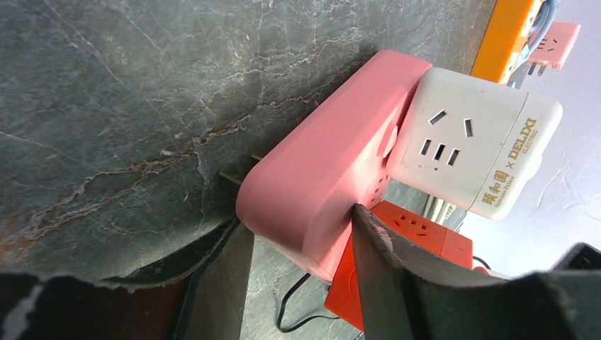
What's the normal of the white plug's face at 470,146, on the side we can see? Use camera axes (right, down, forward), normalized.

(-0.49, 0.10, -0.87)

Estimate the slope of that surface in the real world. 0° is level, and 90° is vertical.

80°

